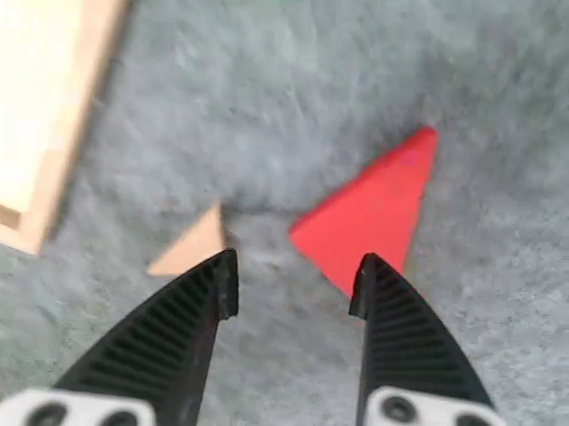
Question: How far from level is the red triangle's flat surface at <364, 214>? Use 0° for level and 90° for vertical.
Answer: 0 degrees

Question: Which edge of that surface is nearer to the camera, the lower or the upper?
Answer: upper

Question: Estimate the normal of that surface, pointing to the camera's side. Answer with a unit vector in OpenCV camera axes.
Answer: [-0.01, 0.48, -0.88]

